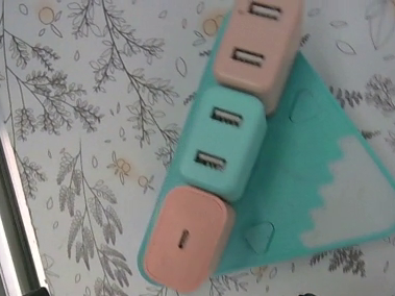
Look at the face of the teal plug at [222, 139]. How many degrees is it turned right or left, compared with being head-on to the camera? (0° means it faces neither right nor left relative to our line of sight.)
left by 4°
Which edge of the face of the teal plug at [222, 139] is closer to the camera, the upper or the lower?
the lower edge
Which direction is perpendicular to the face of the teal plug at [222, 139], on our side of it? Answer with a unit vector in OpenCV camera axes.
(-0.13, -0.16, -0.98)
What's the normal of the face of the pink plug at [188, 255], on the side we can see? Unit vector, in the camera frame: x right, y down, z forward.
(-0.09, -0.11, -0.99)
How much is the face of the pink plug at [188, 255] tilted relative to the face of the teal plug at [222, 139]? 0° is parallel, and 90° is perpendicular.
4°
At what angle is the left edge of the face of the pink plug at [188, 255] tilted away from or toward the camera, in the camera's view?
away from the camera by 7°
